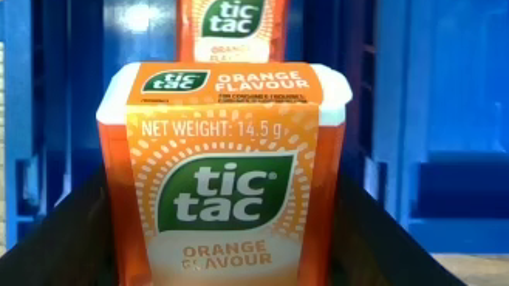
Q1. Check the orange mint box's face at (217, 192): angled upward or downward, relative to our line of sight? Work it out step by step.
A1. Normal (right, down, forward): [0.06, 0.51, -0.86]
Result: Down.

